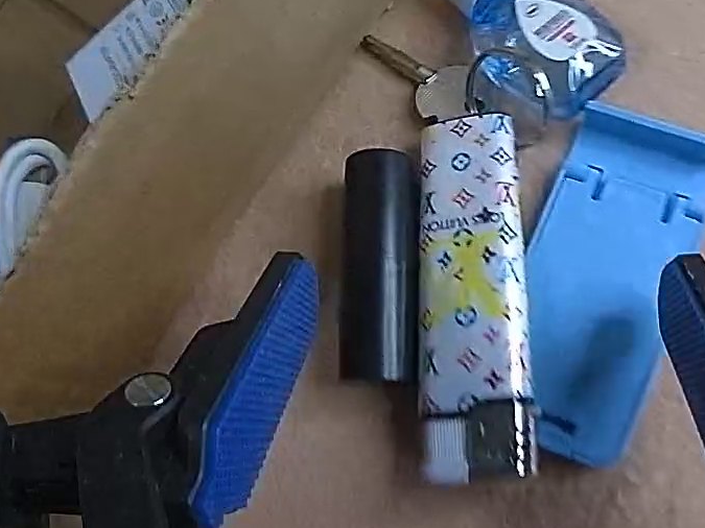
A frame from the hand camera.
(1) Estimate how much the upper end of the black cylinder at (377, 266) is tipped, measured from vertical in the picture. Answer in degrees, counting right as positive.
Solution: 1
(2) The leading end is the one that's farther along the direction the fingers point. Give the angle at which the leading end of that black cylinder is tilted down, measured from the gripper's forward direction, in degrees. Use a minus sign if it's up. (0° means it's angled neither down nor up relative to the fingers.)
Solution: -46
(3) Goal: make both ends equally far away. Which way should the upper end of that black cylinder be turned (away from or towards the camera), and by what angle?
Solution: Turn it towards the camera by 15 degrees.
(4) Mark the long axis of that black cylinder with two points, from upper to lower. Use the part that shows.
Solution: (380, 147) and (376, 384)
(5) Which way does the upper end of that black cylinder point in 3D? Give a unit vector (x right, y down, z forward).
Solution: [0.04, -0.97, 0.25]
